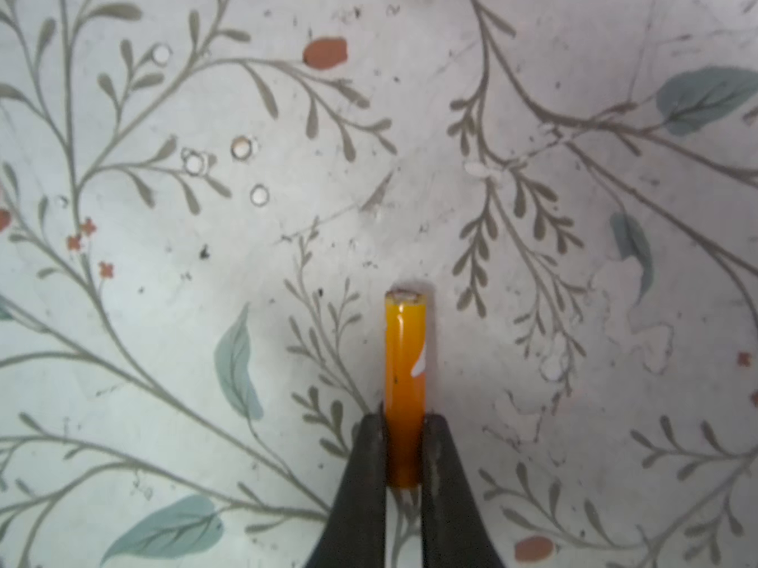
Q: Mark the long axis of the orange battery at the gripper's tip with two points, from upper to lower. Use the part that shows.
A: column 407, row 290 and column 402, row 491
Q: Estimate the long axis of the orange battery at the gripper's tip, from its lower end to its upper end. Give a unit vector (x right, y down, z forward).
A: (0.01, -0.97, -0.25)
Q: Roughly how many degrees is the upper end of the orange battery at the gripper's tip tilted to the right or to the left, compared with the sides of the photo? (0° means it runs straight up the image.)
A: right by 1 degree
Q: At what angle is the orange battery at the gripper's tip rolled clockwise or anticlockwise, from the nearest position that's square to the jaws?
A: clockwise by 2 degrees
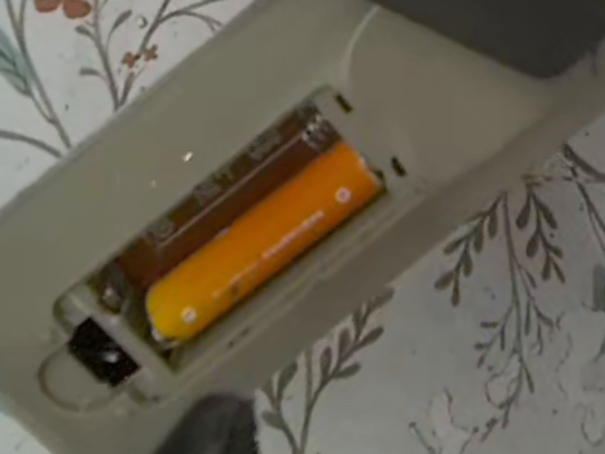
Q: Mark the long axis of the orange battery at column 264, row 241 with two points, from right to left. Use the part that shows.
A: column 366, row 161 and column 152, row 328
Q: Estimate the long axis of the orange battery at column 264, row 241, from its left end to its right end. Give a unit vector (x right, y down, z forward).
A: (0.77, -0.54, -0.33)
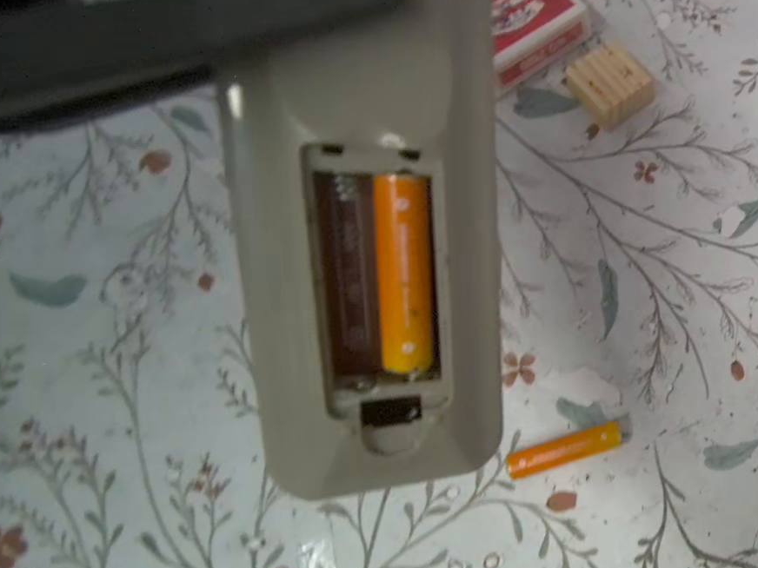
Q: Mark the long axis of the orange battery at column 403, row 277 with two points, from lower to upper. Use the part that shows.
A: column 408, row 376 and column 399, row 174
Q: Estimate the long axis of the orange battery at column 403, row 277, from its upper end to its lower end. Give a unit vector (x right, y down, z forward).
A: (0.04, 0.98, 0.22)
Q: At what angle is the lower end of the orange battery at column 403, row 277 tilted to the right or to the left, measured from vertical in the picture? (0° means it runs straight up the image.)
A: right by 3 degrees
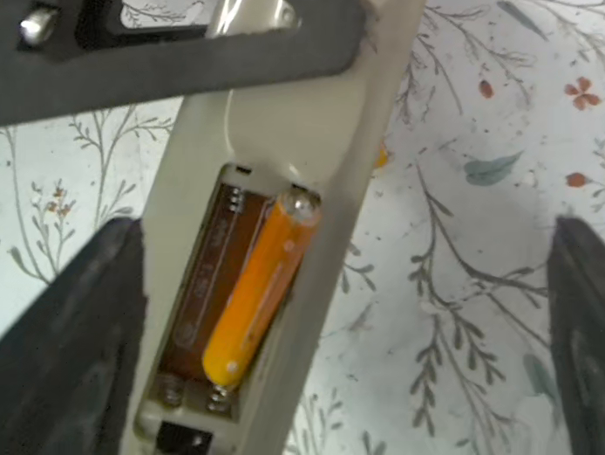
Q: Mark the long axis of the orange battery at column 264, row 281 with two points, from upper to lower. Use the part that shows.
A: column 307, row 191 and column 214, row 385
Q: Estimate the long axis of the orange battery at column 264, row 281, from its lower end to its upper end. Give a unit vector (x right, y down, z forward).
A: (0.45, -0.81, -0.38)
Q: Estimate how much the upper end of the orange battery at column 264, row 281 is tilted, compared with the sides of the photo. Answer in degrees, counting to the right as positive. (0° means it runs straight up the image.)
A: 25
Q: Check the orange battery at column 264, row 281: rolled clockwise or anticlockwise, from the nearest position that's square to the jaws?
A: clockwise
